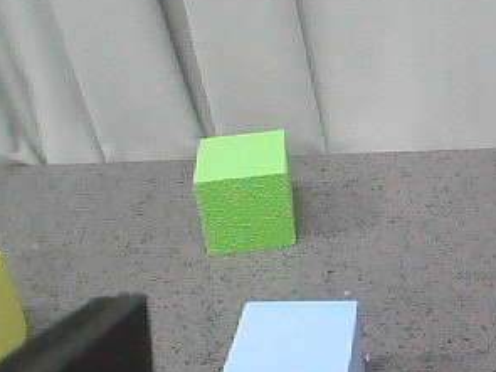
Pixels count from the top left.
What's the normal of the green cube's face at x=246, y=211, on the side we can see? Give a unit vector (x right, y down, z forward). x=0.02, y=0.54, z=-0.84
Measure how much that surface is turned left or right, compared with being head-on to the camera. Right by 1 degree.
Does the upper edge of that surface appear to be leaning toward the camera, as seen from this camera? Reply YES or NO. YES
